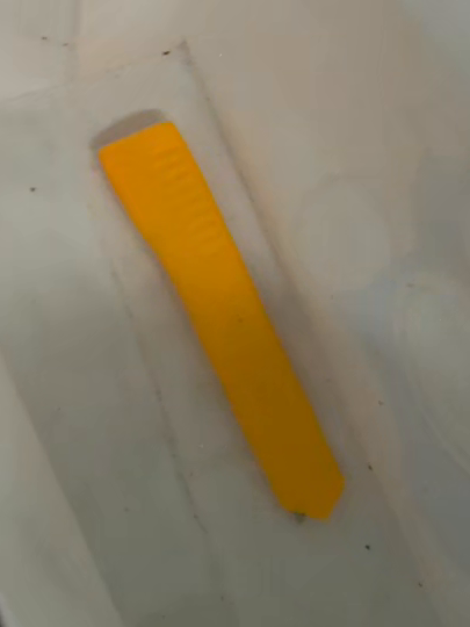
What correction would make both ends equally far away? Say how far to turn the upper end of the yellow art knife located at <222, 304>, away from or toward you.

Turn it 5° toward me.

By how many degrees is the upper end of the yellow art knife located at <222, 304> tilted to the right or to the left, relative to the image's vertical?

26° left.

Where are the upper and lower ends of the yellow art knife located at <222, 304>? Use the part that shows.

<136, 129> and <327, 519>

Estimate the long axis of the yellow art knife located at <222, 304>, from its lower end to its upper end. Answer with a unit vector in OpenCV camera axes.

(-0.42, -0.90, 0.06)

